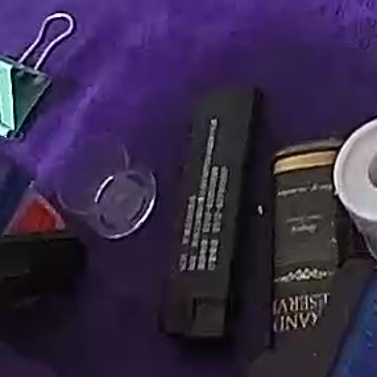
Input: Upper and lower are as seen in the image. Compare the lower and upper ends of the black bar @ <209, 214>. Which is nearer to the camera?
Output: The lower end.
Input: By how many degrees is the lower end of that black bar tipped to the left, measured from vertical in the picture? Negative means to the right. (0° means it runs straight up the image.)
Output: 6
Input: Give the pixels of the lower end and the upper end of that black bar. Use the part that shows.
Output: <198, 342> and <226, 85>
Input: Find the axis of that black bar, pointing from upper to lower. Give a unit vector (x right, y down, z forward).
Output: (-0.14, 0.88, -0.46)
